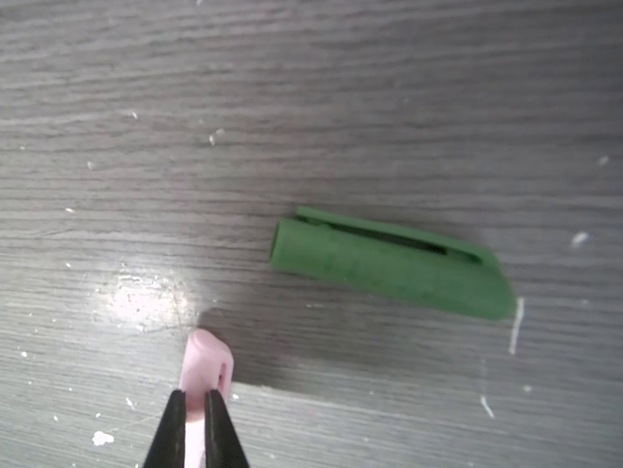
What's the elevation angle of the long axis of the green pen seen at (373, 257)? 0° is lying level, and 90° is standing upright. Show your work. Ends: right (519, 294); left (274, 233)
Axis, left to right (right, down, forward): x=0.95, y=0.24, z=0.22
Up: x=0.15, y=0.29, z=-0.95
Result: 0°
